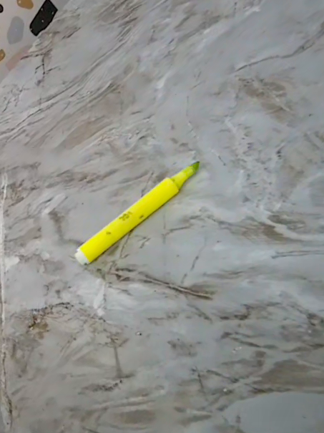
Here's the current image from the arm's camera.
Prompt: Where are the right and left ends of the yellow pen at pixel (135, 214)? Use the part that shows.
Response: (200, 163) and (77, 260)

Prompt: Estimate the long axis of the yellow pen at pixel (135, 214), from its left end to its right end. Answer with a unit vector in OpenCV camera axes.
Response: x=0.75, y=-0.61, z=0.26

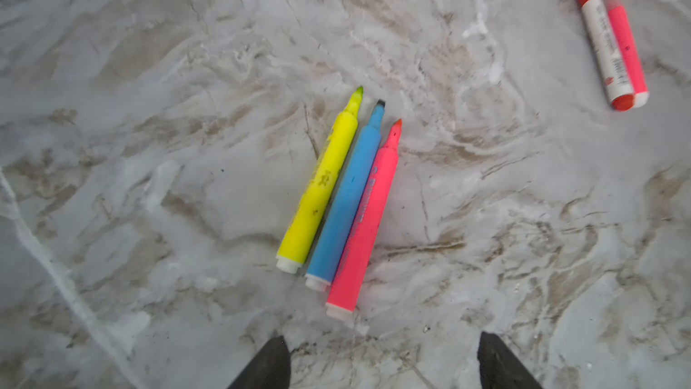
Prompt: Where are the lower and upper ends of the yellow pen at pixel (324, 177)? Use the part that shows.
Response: (285, 271) and (361, 86)

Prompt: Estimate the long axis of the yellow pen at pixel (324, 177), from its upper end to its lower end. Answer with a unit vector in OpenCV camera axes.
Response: x=-0.35, y=0.88, z=-0.32

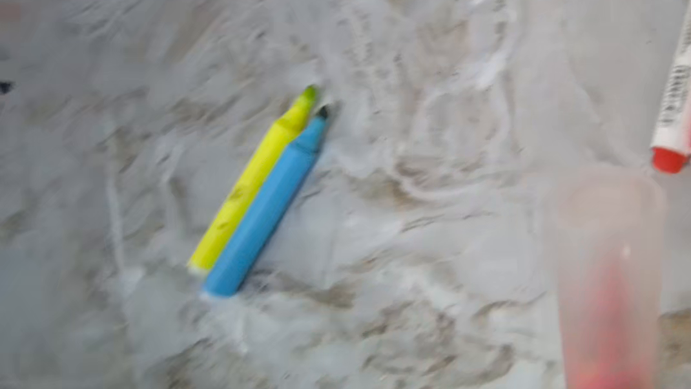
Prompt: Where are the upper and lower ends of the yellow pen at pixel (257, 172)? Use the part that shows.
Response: (313, 86) and (193, 271)

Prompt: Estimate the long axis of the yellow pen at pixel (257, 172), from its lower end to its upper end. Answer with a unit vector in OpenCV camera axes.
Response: x=0.48, y=-0.82, z=-0.30

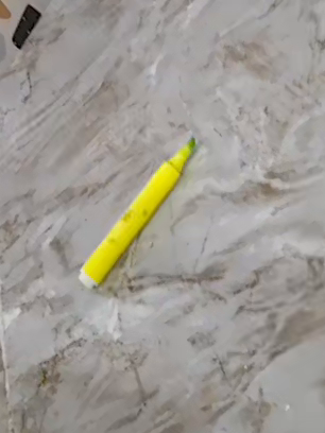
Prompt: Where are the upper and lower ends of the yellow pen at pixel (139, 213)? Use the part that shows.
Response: (194, 141) and (84, 284)

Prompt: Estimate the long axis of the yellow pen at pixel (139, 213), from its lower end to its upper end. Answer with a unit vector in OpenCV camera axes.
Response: x=0.62, y=-0.76, z=0.22

